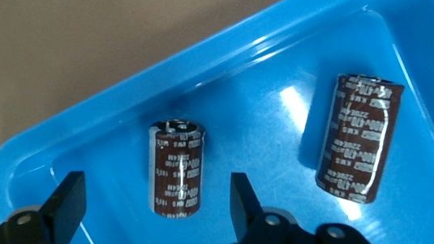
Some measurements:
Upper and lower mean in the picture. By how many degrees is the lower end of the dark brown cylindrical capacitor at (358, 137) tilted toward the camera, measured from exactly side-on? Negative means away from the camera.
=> -16
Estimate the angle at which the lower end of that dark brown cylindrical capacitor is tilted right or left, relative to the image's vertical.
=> left by 12 degrees
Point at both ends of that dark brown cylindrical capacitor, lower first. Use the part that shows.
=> (345, 199) and (371, 76)
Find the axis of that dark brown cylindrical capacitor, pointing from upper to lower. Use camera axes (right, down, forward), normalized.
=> [-0.13, 0.95, 0.30]
